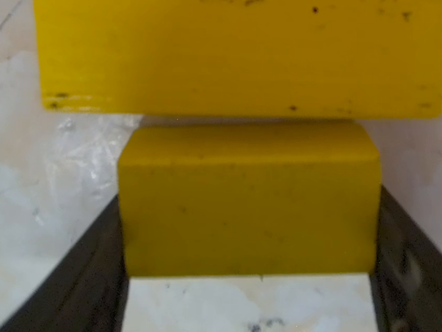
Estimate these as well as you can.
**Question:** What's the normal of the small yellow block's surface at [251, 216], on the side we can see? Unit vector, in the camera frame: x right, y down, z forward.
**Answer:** x=-0.03, y=0.48, z=-0.88

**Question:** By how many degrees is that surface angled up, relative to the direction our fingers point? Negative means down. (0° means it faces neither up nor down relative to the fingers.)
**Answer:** 20

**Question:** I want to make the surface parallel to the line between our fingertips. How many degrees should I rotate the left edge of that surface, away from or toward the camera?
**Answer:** turn it 1° away from the camera

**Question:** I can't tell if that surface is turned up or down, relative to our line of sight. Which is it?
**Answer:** down

